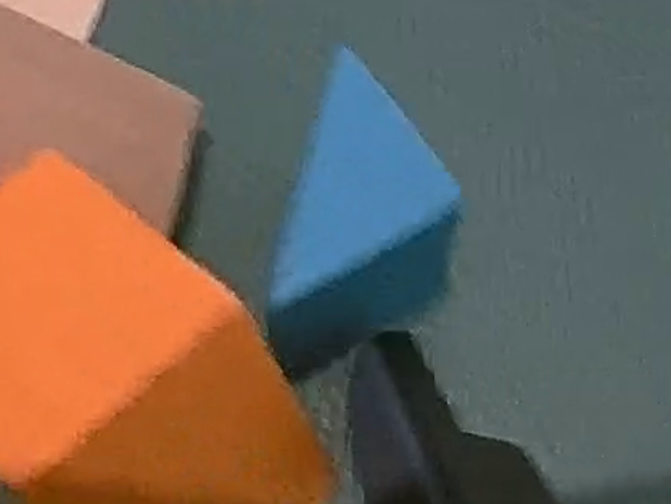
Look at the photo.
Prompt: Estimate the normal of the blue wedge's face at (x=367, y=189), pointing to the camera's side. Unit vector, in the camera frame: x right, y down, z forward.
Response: (0.05, -0.37, -0.93)

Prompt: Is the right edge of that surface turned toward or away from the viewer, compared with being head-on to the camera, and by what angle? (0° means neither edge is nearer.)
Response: away from the viewer by 5°

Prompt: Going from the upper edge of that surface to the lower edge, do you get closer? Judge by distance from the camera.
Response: yes

